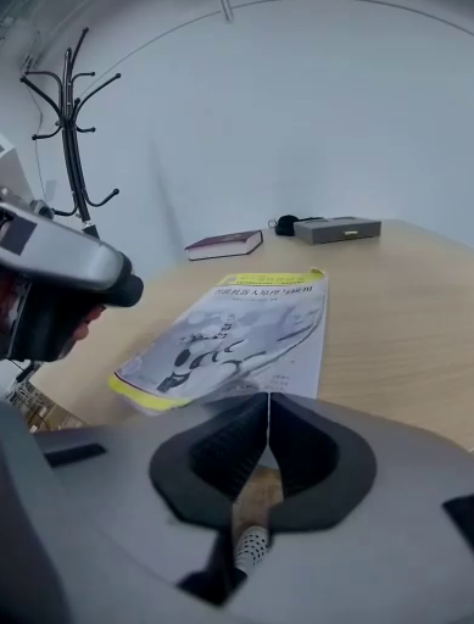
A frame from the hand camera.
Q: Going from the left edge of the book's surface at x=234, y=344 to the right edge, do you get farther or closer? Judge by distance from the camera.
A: Closer.
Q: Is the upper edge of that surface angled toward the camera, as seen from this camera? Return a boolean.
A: False
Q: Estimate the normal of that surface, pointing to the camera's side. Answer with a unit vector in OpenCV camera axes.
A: [-0.22, -0.82, -0.53]
